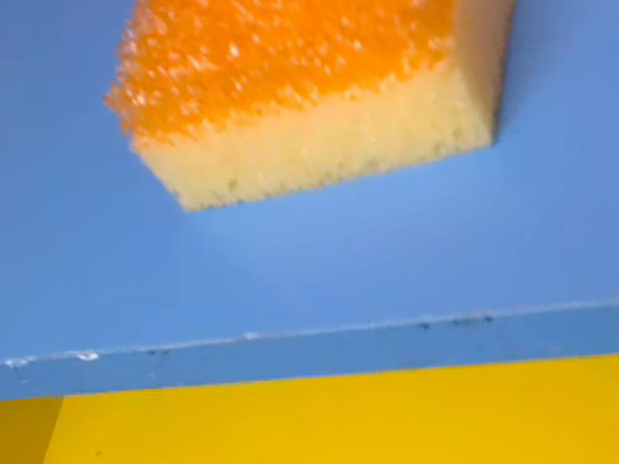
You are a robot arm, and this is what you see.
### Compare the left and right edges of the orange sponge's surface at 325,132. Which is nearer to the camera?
the right edge

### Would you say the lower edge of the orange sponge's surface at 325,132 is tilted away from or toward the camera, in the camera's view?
away from the camera

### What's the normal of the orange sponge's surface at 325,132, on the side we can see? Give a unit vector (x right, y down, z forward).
[-0.26, 0.74, -0.62]

